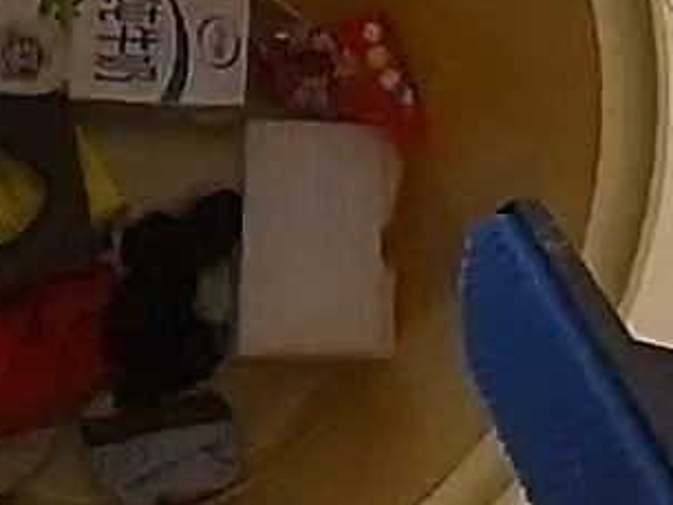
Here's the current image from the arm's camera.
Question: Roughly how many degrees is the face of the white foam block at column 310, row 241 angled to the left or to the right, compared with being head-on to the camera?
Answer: 0°.

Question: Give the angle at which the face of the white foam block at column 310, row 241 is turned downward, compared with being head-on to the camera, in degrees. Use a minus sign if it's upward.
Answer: -6

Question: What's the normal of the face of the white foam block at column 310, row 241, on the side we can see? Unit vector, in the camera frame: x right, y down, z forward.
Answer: (0.01, -0.09, -1.00)

